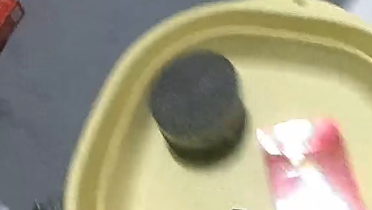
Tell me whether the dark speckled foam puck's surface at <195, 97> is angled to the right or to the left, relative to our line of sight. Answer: Left.
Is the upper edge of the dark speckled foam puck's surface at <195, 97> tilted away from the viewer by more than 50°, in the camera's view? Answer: No.
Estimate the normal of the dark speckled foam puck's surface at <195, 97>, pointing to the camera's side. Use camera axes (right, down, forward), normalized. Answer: (-0.27, -0.51, -0.82)
